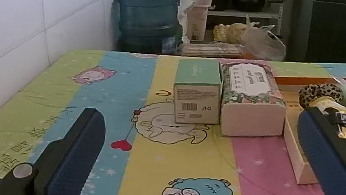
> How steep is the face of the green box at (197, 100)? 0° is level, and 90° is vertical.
86 degrees
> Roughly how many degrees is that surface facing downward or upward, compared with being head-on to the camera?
downward by 27 degrees
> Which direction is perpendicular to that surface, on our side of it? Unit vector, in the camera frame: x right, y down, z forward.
(-0.11, 0.44, -0.89)
